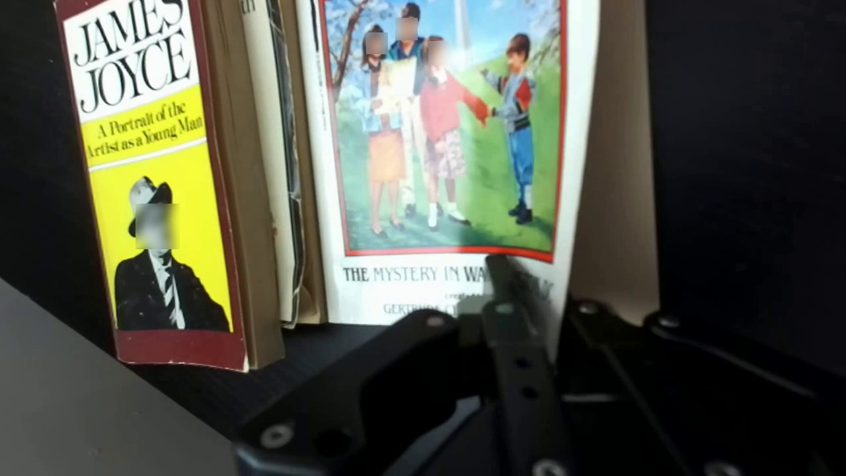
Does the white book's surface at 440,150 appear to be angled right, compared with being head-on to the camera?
no
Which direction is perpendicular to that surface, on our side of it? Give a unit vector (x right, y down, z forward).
x=-0.40, y=0.13, z=-0.91
